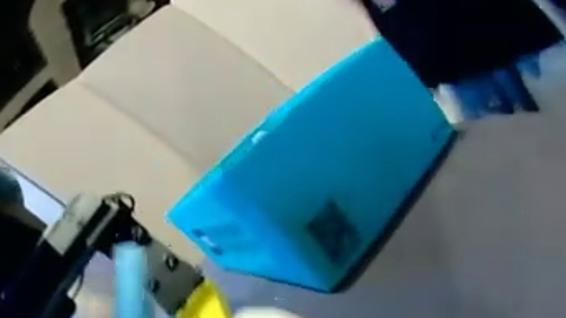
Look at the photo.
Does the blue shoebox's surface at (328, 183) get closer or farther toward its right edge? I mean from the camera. farther
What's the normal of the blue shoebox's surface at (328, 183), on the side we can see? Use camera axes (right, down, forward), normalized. [0.45, -0.24, -0.86]
